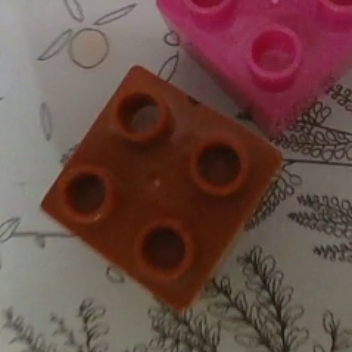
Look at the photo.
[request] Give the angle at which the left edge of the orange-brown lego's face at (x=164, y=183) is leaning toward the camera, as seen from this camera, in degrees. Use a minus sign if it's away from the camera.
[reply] -11
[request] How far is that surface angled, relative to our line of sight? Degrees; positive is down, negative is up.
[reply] -5
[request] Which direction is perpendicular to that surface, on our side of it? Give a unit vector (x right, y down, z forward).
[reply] [-0.17, -0.10, -0.98]
